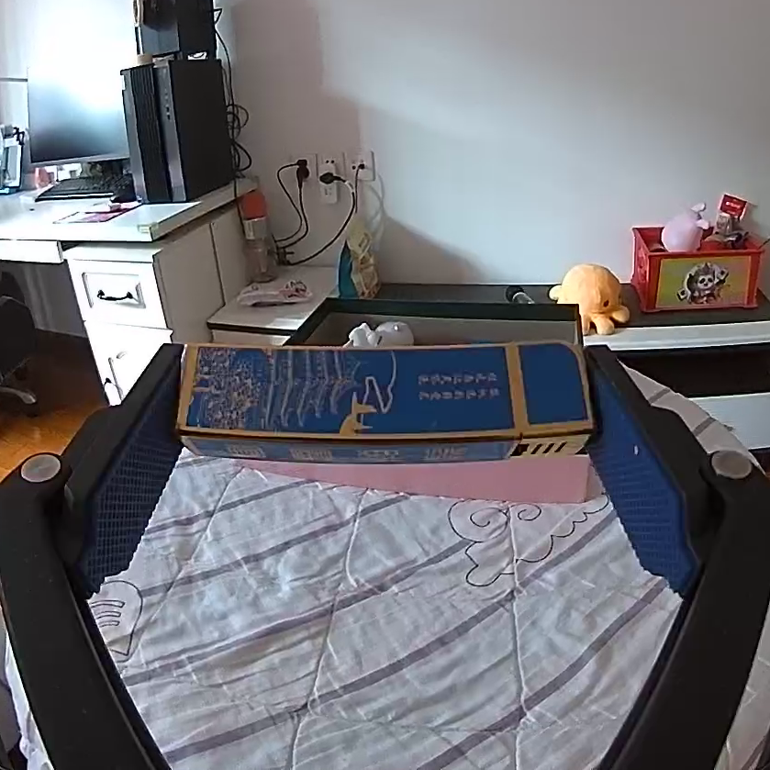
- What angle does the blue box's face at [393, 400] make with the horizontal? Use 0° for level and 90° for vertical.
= 34 deg.
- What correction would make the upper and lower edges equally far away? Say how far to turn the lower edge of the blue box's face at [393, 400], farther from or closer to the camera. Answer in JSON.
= {"turn": "farther", "degrees": 23}
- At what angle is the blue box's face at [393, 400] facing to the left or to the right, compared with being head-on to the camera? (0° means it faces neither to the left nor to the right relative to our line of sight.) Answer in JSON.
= {"direction": "left", "degrees": 1}
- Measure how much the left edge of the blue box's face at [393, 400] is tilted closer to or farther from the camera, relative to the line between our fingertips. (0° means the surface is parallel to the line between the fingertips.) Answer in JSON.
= {"direction": "farther", "degrees": 2}
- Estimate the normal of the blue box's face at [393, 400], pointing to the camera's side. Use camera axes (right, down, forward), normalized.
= (-0.03, -0.42, -0.91)
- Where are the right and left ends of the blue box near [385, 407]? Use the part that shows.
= [592, 395] and [178, 401]
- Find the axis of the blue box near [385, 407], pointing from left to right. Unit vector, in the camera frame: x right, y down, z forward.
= (1.00, -0.01, -0.03)
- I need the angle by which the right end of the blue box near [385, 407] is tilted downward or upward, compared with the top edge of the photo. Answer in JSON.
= {"direction": "up", "degrees": 1}
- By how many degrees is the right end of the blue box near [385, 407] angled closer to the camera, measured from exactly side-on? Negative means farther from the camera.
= 2
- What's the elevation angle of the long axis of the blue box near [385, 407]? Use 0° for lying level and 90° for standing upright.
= 3 deg.
